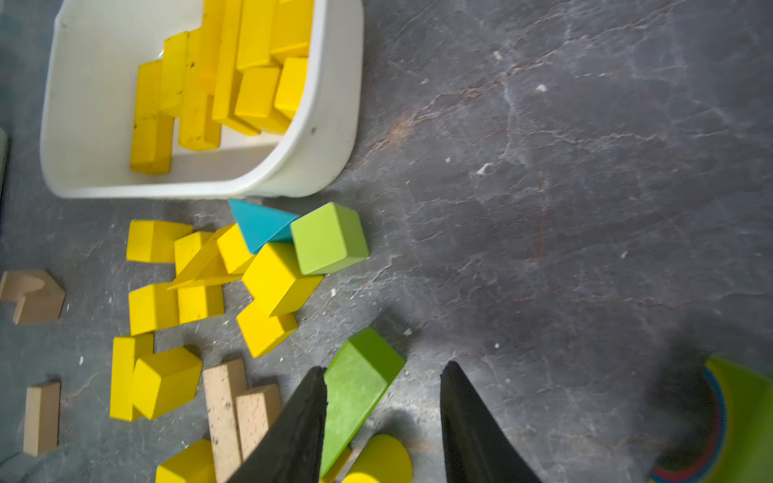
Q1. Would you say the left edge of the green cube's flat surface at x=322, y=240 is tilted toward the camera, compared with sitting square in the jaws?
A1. no

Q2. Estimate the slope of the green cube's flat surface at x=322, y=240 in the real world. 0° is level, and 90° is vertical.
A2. 1°

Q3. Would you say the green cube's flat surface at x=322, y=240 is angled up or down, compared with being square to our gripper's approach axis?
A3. up

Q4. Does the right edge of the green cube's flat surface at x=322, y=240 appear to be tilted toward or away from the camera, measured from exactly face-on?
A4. toward

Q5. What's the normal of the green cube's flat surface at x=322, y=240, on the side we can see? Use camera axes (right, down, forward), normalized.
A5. x=-0.33, y=-0.06, z=-0.94

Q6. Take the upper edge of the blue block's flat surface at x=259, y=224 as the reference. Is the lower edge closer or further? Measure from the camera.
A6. closer

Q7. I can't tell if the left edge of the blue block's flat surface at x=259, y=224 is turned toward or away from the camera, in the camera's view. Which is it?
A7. away

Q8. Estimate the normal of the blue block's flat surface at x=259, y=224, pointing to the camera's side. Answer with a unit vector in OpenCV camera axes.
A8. x=-0.34, y=-0.07, z=-0.94

